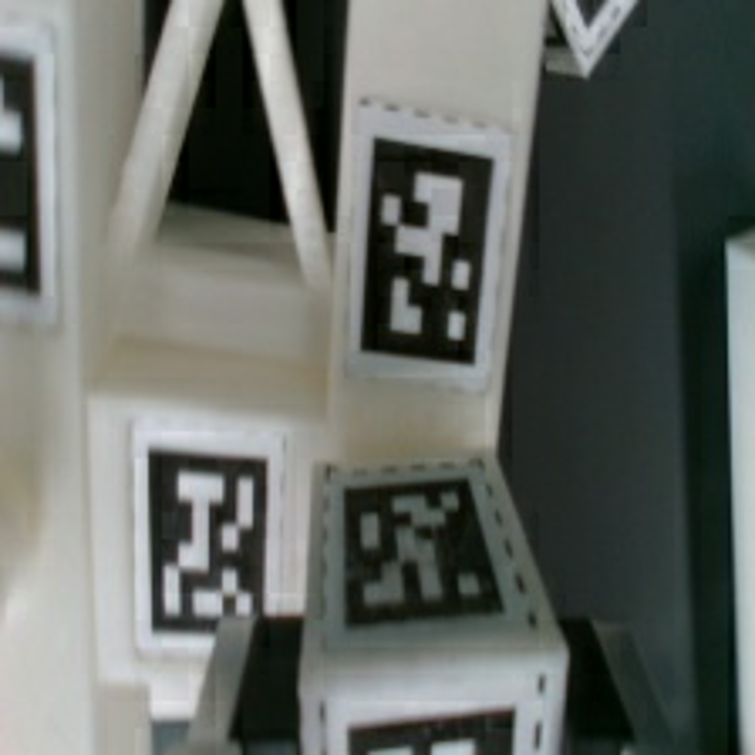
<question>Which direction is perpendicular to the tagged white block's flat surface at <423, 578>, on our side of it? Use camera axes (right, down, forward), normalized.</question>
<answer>(-0.01, -0.92, -0.39)</answer>
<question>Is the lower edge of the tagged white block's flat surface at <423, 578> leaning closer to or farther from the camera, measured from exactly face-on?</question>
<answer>closer to the camera</answer>
